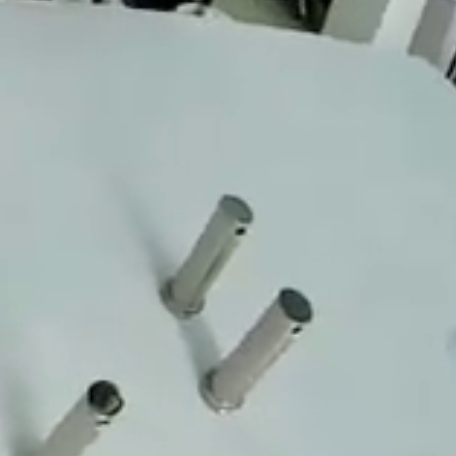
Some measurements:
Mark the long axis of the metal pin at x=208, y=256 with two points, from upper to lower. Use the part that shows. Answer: x=241, y=199 and x=172, y=311
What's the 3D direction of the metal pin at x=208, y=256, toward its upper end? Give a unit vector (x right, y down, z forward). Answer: x=0.46, y=-0.71, z=-0.53
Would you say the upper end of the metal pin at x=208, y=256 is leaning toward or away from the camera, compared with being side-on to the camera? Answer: Toward
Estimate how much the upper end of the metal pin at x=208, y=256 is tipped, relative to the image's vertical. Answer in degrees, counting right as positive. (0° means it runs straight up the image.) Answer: 32
